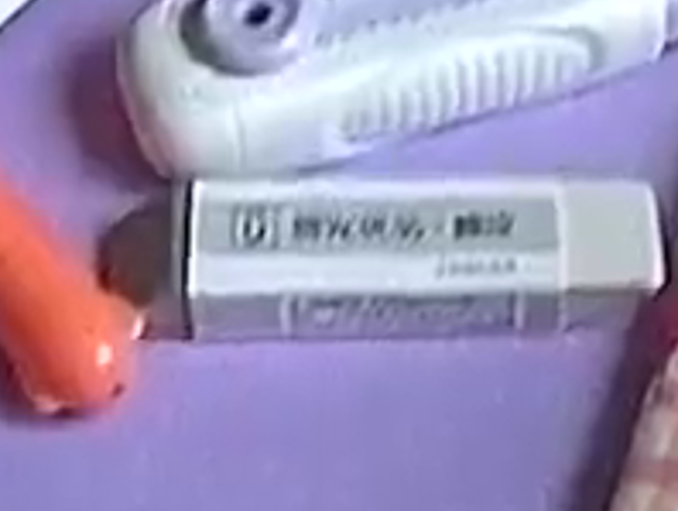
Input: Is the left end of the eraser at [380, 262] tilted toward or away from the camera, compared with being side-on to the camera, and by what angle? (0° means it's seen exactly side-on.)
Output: 0°
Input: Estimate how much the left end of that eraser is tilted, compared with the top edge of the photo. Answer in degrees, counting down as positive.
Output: 2
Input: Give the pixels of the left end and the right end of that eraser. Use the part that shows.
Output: [101, 270] and [661, 249]
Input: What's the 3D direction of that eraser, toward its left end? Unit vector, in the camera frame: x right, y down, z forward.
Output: (-1.00, 0.05, 0.02)
